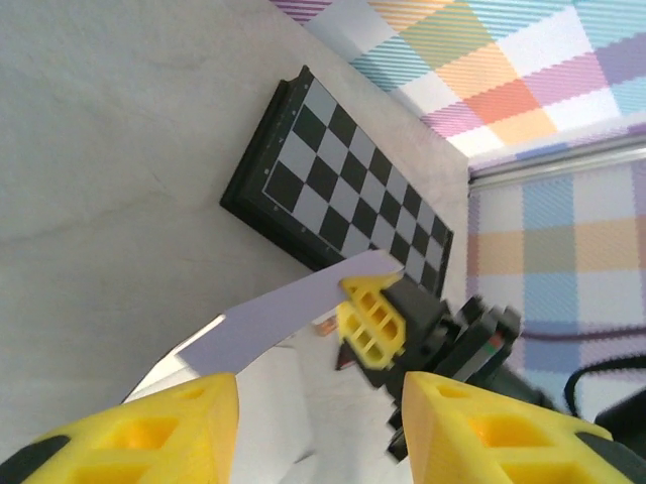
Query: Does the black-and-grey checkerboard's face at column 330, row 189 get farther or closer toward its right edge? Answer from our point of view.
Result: Farther
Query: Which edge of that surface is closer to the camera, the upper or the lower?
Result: The lower edge
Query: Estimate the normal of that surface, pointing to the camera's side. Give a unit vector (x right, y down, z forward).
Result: [0.70, -0.10, -0.70]
